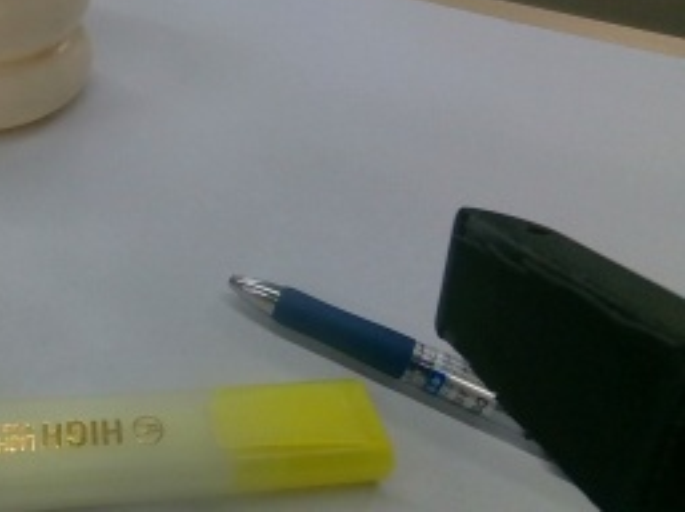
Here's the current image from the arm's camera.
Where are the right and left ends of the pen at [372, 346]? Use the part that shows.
[550, 436] and [231, 275]
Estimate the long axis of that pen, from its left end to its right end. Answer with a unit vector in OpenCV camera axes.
[0.91, 0.42, -0.02]
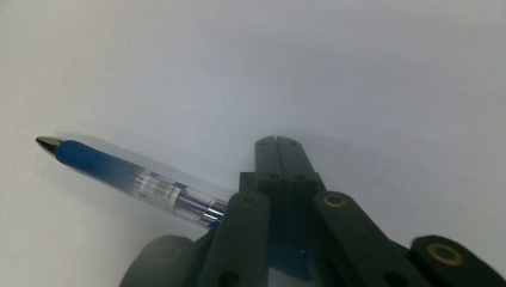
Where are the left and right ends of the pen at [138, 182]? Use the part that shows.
[36, 139] and [222, 217]
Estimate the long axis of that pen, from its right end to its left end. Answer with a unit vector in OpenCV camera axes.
[-0.93, -0.33, 0.16]
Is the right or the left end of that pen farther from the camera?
The left end
